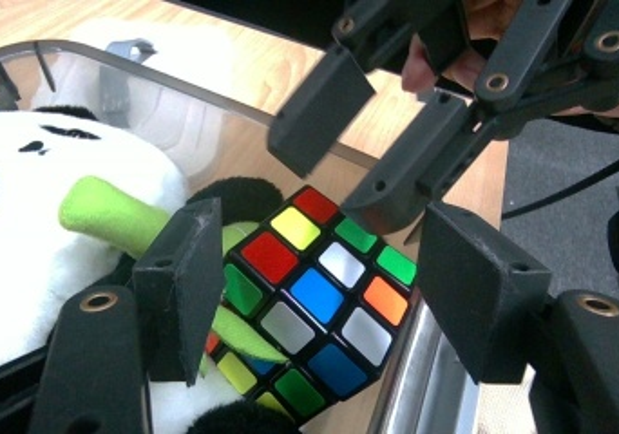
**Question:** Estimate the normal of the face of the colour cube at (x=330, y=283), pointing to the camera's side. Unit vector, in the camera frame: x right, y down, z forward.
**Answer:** x=0.15, y=-0.56, z=-0.81

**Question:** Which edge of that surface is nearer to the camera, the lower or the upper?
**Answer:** the lower edge

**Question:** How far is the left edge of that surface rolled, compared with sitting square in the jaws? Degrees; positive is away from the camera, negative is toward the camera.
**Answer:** -6

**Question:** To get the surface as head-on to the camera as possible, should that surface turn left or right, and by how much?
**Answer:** turn it 12° left

